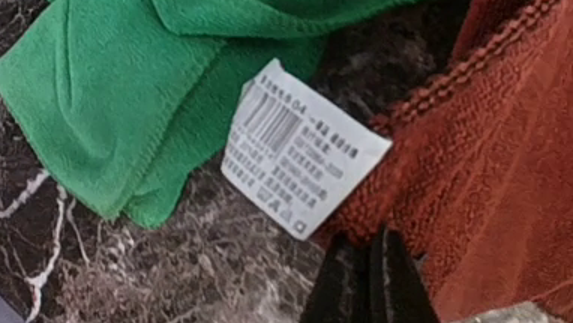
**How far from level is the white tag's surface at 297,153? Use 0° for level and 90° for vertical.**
17°.

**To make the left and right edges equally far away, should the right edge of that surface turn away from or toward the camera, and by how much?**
Turn it away from the camera by 25°.

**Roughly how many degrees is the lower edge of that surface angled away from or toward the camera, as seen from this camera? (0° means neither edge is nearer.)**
Away by 6°.

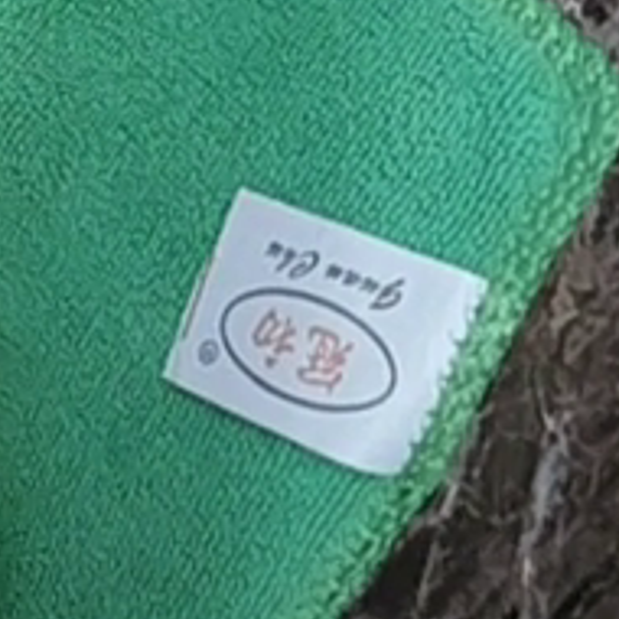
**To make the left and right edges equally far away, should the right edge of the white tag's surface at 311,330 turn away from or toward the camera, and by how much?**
Turn it away from the camera by 29°.

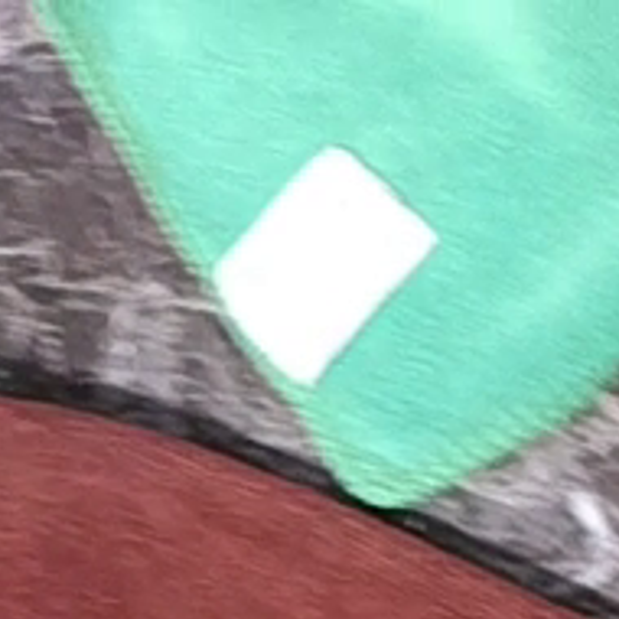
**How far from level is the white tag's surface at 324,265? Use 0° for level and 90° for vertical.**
3°.

